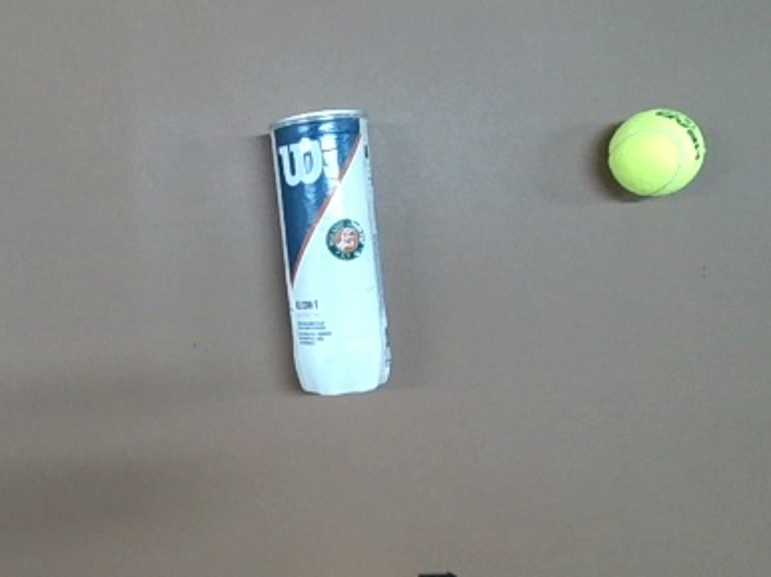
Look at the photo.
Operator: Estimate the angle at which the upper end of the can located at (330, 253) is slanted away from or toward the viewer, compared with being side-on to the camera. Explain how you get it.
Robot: Ends: upper (315, 111); lower (344, 392)
Axis, lower to upper (right, down, forward): (-0.10, -0.99, -0.08)
Result: toward by 2 degrees
